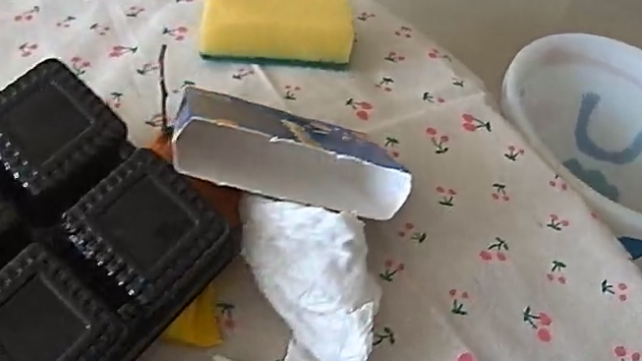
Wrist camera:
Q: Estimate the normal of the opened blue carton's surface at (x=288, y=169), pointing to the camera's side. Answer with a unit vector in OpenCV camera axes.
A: x=0.27, y=0.30, z=-0.91
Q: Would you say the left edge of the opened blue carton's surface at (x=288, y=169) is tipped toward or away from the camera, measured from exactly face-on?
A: toward
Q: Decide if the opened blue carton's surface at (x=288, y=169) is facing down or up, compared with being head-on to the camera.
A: down
